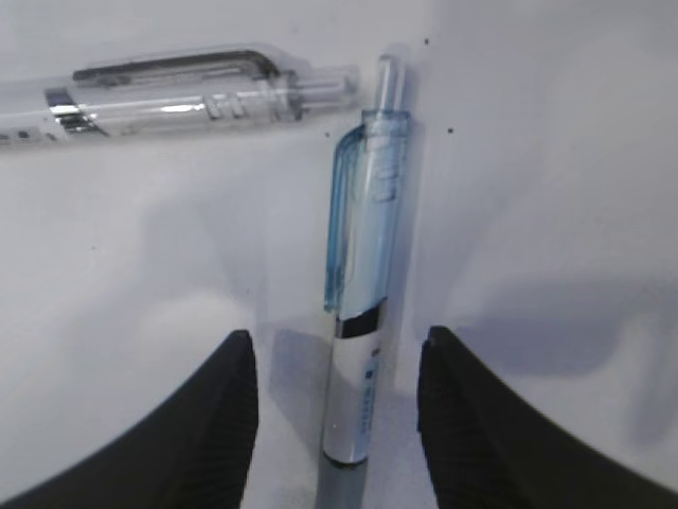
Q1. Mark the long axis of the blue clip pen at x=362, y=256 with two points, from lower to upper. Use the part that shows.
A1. x=340, y=463 and x=384, y=56

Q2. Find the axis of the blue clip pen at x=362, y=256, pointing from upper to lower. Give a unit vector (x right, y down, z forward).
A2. [-0.10, 0.97, 0.21]

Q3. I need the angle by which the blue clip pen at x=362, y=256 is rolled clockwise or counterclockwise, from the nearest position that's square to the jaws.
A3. Clockwise by 6°.

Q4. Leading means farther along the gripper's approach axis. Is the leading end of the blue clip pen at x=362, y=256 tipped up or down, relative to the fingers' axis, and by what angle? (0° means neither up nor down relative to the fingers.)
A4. Up by 75°.

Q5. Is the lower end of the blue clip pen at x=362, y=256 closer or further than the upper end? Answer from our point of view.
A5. Further.

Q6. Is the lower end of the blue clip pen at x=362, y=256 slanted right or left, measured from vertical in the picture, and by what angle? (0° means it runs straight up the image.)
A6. Left by 6°.

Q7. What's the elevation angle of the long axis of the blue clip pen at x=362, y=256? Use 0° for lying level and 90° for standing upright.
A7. 2°.

